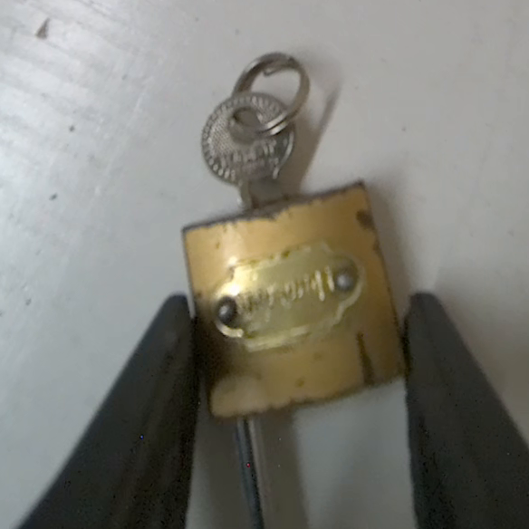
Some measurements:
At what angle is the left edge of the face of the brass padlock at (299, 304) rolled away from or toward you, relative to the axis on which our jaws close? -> away from me by 2°
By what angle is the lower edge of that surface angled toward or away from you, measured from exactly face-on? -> away from me by 13°
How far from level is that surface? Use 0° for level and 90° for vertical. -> 2°
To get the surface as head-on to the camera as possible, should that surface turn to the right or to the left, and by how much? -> turn it to the right by 2°
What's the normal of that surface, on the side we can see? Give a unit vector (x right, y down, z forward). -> [-0.09, 0.18, -0.98]
